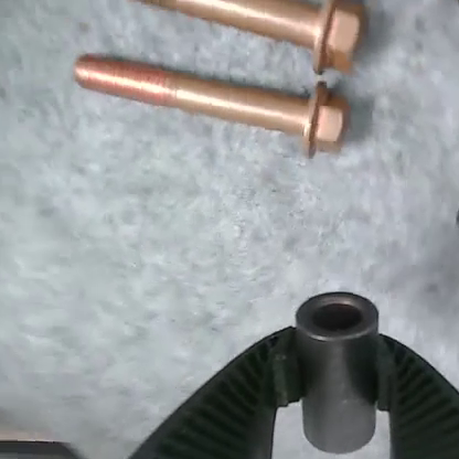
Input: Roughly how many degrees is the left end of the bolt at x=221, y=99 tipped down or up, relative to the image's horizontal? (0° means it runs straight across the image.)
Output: Up by 12°.
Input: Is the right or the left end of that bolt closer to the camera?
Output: Right.
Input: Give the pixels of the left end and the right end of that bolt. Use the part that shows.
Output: x=75, y=68 and x=346, y=127
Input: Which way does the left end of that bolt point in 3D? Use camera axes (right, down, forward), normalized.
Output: [-0.92, -0.21, 0.31]
